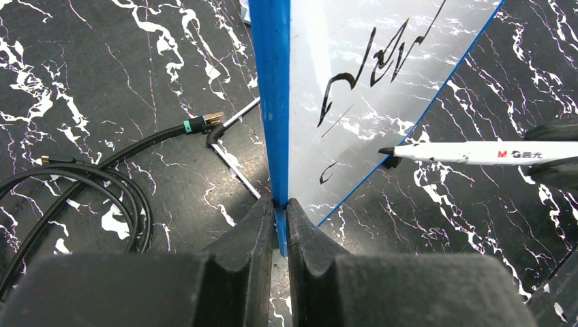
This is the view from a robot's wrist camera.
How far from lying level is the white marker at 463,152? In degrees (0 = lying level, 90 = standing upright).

36 degrees

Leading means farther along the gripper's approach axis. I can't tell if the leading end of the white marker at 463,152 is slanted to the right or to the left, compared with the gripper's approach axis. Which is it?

Left

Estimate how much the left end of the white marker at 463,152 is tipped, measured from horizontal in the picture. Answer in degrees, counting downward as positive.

-1

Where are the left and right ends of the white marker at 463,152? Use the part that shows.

378,150 and 577,155

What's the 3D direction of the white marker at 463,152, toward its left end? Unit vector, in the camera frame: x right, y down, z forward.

x=-0.92, y=-0.04, z=0.40

